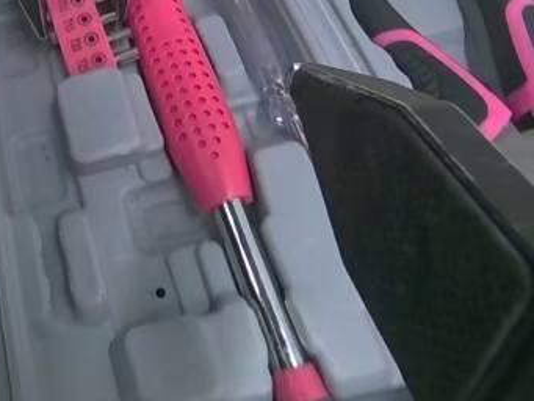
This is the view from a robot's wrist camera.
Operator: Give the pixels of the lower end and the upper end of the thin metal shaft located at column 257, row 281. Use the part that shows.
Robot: column 293, row 368 and column 225, row 203
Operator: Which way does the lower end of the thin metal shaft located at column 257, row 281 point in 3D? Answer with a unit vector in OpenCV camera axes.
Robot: [0.37, 0.89, -0.27]
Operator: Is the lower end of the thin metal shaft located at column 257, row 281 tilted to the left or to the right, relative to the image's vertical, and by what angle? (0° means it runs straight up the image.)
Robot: 22 deg right.
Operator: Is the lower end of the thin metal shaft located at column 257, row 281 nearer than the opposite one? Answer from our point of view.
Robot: Yes.
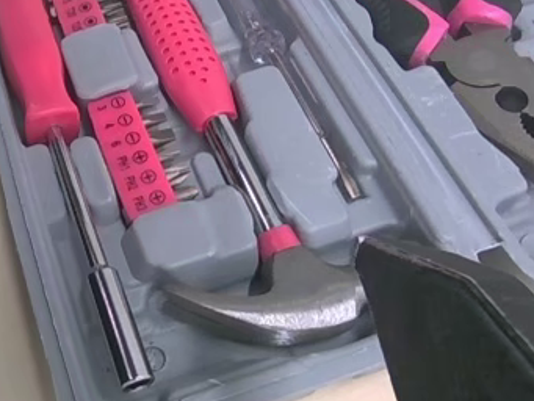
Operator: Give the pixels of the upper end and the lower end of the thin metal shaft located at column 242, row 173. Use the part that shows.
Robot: column 210, row 119 and column 274, row 228
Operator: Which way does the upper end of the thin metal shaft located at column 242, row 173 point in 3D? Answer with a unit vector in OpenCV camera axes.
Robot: [-0.45, -0.79, 0.42]
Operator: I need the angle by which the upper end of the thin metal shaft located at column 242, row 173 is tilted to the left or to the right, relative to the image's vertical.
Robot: 30 deg left.
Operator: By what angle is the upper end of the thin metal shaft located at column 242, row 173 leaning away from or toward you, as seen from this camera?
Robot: 28 deg away.
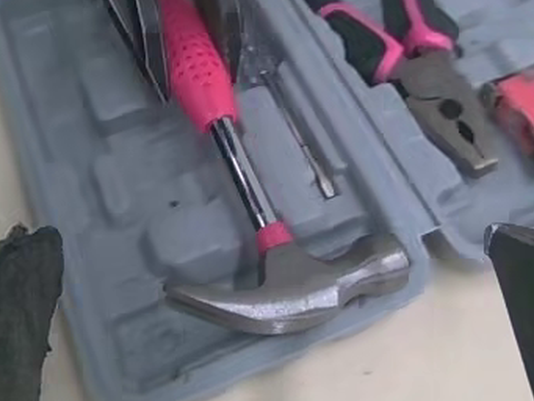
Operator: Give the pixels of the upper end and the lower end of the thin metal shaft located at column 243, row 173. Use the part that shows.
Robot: column 219, row 120 and column 267, row 226
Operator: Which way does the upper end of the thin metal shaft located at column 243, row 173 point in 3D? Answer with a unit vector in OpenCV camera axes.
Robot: [-0.41, -0.89, 0.21]
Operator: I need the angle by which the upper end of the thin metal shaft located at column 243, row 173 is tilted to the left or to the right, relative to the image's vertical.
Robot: 24 deg left.
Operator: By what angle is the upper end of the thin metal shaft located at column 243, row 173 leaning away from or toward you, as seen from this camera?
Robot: 15 deg away.
